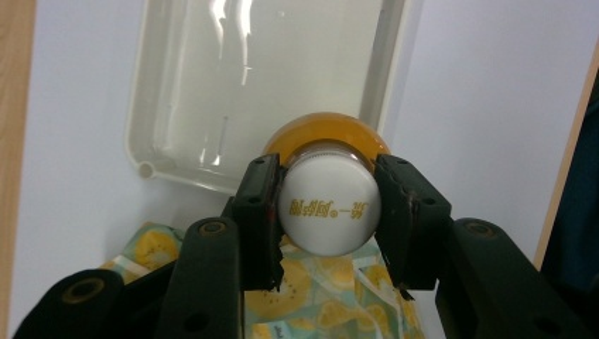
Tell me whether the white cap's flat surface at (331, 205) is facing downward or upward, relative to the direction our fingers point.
Up
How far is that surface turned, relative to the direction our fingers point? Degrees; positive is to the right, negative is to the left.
-3
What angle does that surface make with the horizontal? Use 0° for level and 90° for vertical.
3°
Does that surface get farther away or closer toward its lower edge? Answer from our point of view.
Farther away
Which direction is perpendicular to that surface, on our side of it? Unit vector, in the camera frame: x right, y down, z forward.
[-0.05, 0.14, -0.99]
